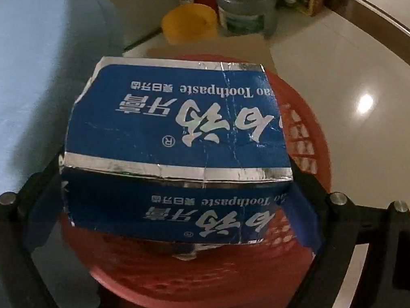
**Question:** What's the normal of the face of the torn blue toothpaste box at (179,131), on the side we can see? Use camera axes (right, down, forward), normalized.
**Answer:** [0.13, -0.41, -0.90]

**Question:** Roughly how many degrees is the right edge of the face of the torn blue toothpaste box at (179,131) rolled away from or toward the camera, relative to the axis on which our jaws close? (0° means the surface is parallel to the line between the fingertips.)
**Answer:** 0 degrees

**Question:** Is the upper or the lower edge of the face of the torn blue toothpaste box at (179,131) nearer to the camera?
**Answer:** lower

